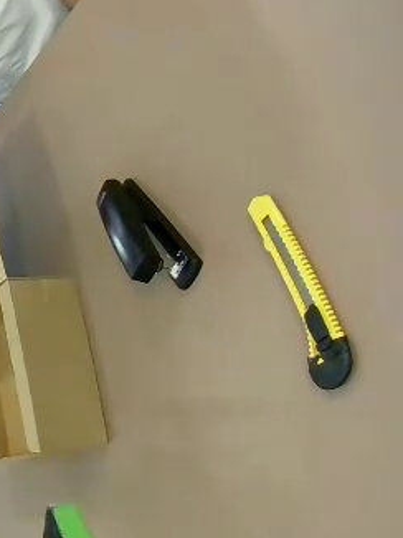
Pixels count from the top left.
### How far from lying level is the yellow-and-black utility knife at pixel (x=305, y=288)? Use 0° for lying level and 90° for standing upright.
2°

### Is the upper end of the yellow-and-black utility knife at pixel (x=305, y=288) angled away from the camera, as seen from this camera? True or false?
True

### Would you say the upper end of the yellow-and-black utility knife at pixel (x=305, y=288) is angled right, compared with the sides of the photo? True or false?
False

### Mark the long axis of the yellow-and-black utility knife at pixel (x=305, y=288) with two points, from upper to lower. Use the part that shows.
(x=259, y=196) and (x=343, y=384)

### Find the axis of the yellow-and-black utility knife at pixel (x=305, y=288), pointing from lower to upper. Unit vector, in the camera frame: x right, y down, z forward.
(-0.38, -0.85, 0.37)

